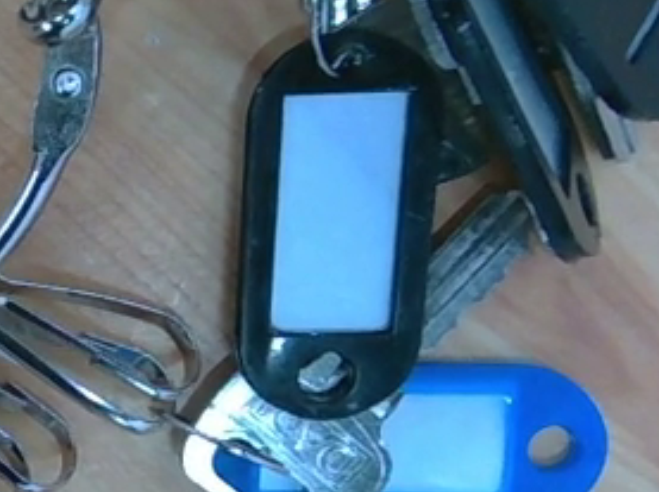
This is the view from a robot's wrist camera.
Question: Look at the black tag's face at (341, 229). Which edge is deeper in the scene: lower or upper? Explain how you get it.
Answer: Normal (right, down, forward): x=0.34, y=0.17, z=-0.93
Result: the lower edge

